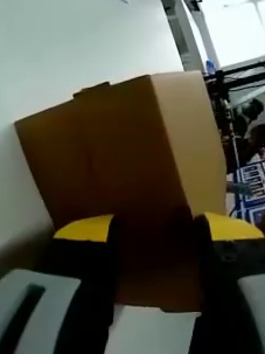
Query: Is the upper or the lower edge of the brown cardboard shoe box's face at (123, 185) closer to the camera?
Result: upper
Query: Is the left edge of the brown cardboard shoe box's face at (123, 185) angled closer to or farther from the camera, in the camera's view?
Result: farther
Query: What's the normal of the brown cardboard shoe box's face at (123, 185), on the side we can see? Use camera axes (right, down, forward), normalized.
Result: (-0.29, 0.36, -0.89)
